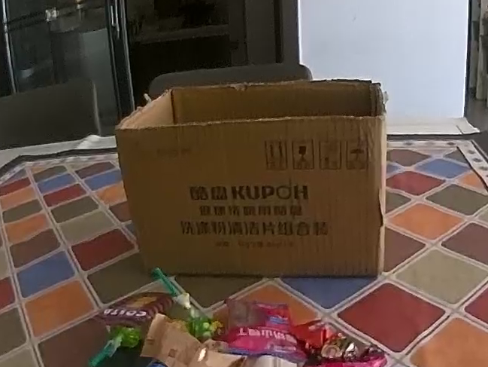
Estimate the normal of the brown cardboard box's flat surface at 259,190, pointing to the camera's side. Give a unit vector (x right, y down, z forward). (-0.22, 0.43, -0.88)
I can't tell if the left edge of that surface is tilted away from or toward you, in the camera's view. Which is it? Away.
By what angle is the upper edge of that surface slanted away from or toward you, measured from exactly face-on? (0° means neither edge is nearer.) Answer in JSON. {"direction": "toward", "degrees": 27}
